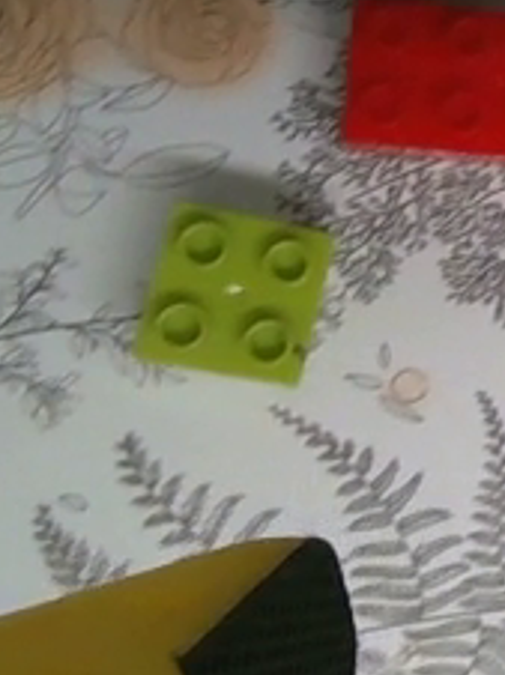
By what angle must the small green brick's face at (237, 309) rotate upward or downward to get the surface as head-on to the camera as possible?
Turn it 1 degree up.
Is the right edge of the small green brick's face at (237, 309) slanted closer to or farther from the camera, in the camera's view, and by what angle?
2 degrees closer.
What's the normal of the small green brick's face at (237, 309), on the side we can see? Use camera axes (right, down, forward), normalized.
(-0.02, 0.04, -1.00)
